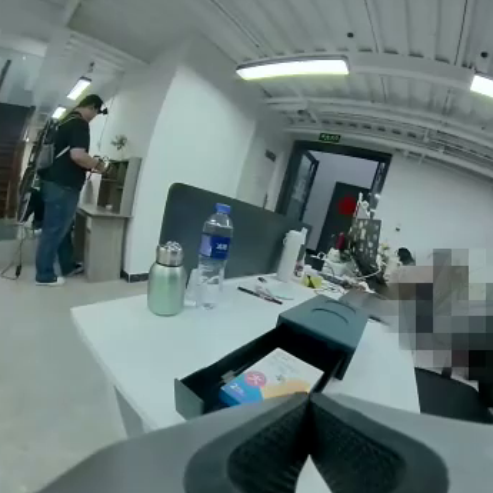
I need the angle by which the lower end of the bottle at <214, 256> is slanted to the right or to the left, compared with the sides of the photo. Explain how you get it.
Ends: lower <208, 308>; upper <222, 203>
Result: 7 degrees left
